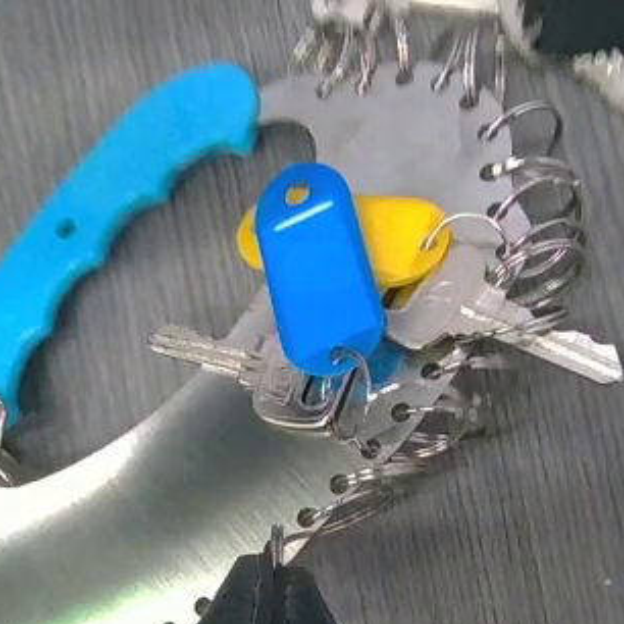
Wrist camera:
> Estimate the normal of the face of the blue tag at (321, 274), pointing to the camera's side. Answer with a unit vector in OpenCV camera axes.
(-0.32, -0.37, -0.87)
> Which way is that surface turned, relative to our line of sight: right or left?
left
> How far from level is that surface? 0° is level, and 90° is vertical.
12 deg
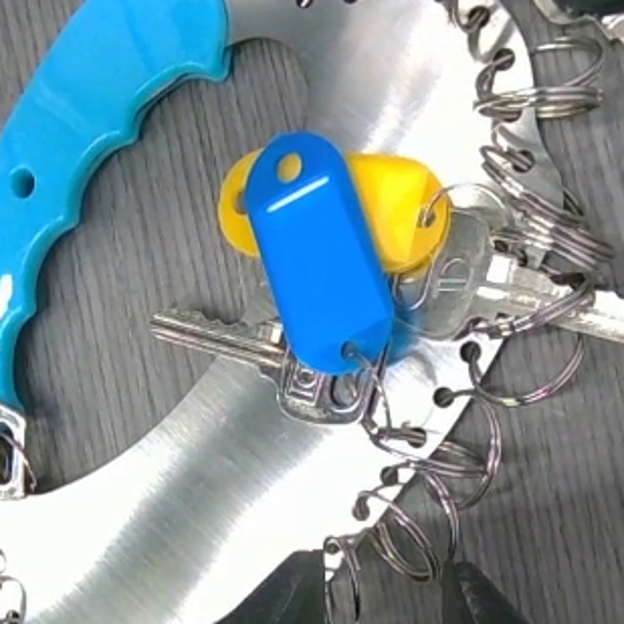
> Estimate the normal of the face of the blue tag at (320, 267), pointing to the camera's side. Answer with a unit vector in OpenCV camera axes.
(-0.46, -0.13, -0.88)
